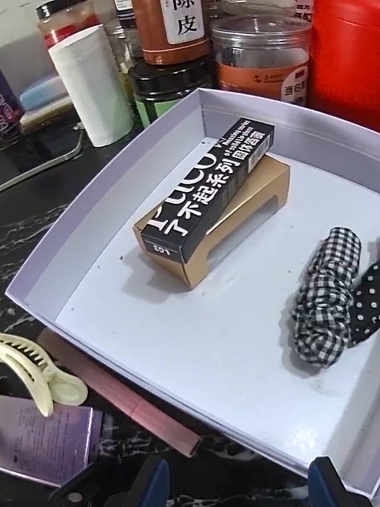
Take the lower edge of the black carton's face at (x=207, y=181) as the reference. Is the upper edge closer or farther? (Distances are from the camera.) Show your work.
Normal (right, down, forward): x=-0.16, y=-0.56, z=-0.81
Result: Farther.
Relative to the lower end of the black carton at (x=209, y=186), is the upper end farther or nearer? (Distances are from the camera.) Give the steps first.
Ends: upper (x=264, y=119); lower (x=158, y=257)
Axis, lower to upper (right, down, forward): x=0.48, y=-0.77, z=0.42
Result: Farther.
